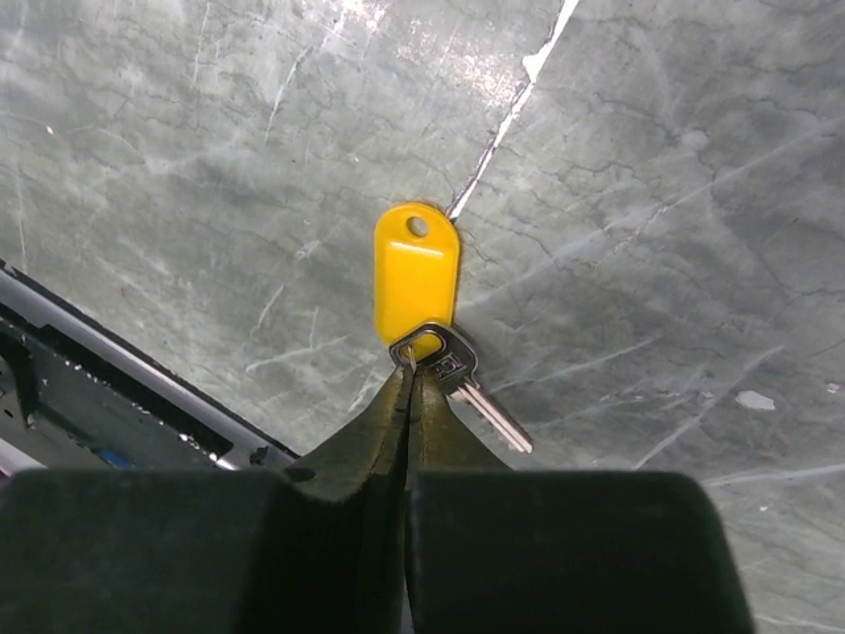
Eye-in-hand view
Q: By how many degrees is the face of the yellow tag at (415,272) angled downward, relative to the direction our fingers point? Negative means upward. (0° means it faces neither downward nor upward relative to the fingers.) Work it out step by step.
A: Normal (right, down, forward): [-0.39, 0.53, -0.76]
Fingers: [0.02, -0.77, 0.64]
Result: -16
